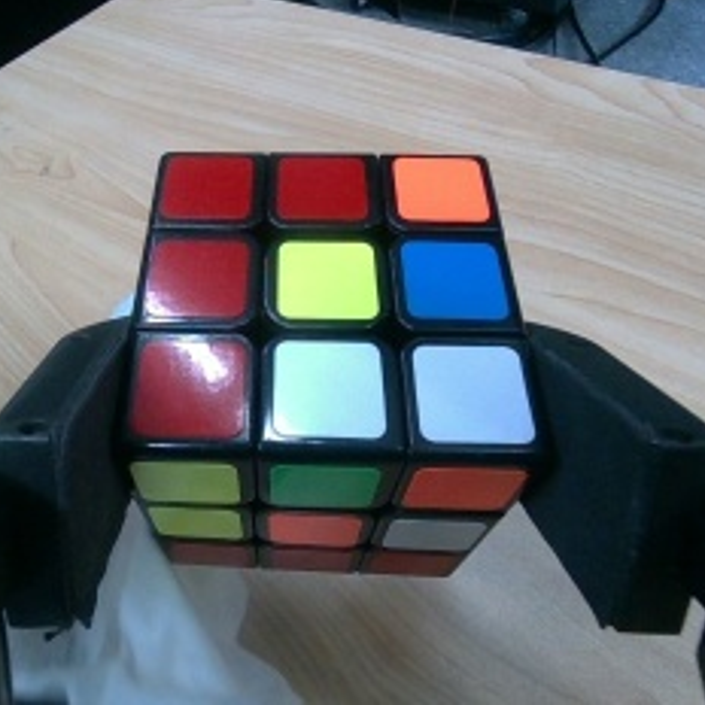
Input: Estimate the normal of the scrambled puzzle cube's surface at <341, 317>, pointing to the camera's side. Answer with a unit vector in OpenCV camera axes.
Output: [0.07, -0.49, -0.87]
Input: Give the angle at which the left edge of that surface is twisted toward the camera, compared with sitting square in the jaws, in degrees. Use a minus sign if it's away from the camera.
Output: -4
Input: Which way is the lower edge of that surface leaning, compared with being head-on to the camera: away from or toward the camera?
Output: Toward
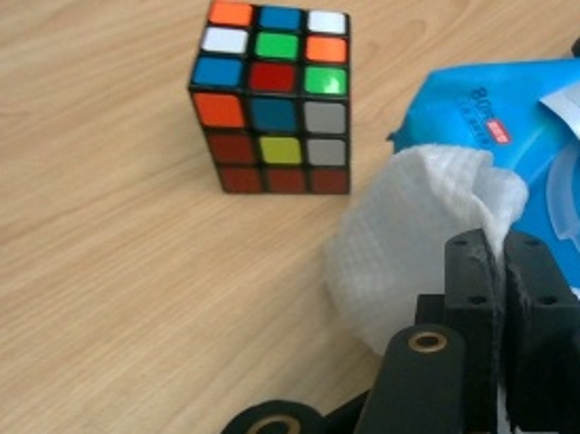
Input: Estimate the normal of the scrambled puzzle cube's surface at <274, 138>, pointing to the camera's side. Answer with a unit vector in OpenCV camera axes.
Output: [-0.07, 0.79, -0.60]
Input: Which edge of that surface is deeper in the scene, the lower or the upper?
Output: Lower
